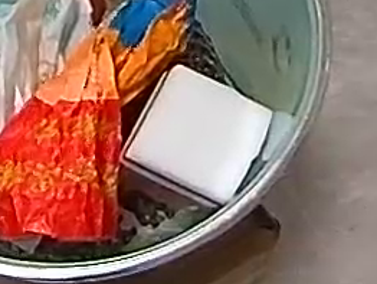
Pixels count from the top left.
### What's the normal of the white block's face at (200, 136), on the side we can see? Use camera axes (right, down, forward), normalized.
x=0.07, y=0.13, z=-0.99

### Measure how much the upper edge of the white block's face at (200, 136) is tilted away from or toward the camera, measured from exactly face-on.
toward by 7 deg

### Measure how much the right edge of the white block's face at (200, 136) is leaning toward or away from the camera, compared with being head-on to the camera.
away by 5 deg

